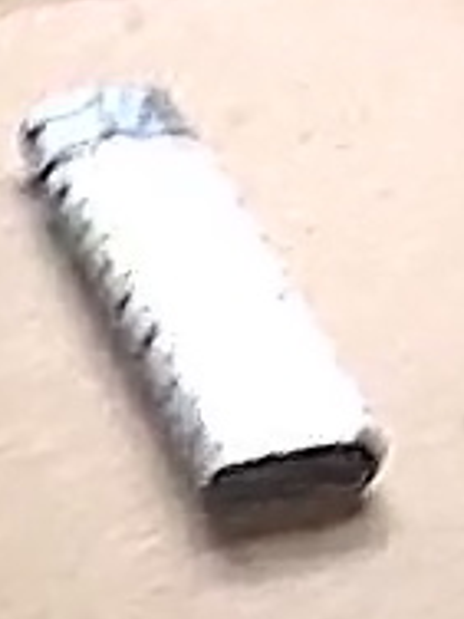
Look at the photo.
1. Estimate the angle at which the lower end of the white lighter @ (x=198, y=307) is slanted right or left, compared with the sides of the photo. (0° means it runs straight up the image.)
right by 30°
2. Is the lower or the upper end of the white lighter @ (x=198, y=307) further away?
upper
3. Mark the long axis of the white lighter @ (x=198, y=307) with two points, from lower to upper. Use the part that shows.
(x=318, y=531) and (x=68, y=91)
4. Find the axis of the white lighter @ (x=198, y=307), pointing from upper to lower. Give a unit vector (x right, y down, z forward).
x=0.32, y=0.60, z=-0.73
